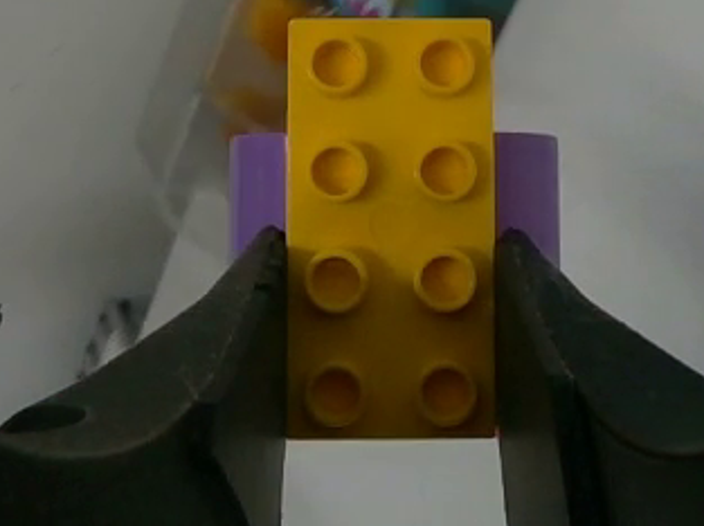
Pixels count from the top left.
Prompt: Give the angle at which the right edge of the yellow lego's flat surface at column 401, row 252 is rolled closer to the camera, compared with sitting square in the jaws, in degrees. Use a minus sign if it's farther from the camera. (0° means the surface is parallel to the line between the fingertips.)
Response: 0

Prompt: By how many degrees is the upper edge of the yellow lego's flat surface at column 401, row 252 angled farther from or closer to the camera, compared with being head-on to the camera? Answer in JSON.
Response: {"direction": "farther", "degrees": 1}

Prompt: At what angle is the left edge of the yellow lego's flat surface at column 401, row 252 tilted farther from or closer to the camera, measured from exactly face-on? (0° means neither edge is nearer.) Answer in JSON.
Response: {"direction": "none", "degrees": 0}

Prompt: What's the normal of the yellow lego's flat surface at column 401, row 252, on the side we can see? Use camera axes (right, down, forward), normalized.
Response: x=-0.06, y=-0.01, z=-1.00

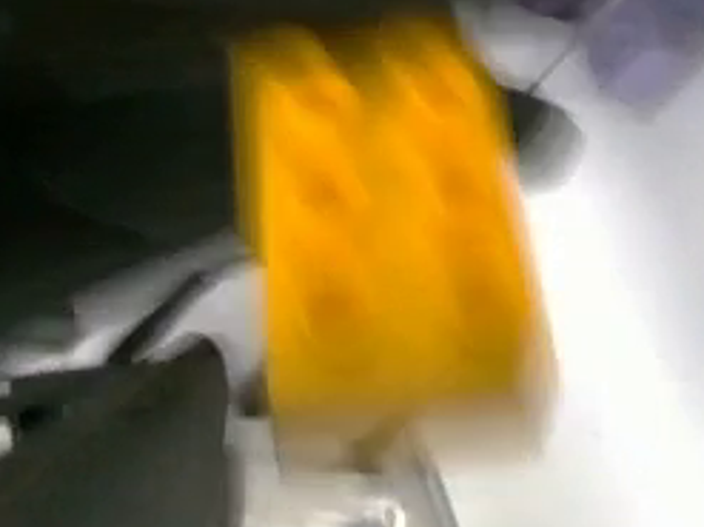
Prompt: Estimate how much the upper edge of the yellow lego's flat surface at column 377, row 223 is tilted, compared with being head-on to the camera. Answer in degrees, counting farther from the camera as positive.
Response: 28

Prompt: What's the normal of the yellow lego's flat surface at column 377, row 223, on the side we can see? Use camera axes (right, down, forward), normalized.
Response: x=-0.14, y=-0.44, z=-0.89

